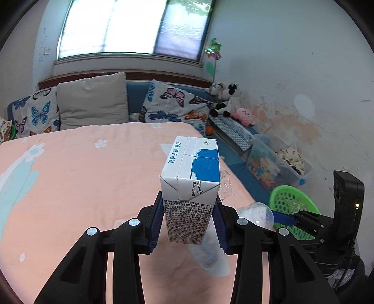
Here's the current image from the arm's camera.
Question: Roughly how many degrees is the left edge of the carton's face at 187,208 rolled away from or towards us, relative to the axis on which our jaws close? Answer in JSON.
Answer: {"direction": "away", "degrees": 6}

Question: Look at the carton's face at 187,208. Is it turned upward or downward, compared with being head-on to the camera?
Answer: down

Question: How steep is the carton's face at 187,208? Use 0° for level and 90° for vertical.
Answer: 86°

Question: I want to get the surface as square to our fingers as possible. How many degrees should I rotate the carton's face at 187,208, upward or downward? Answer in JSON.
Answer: {"turn": "up", "degrees": 16}

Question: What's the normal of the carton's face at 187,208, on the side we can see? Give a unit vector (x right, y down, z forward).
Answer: [-0.10, 0.48, -0.87]

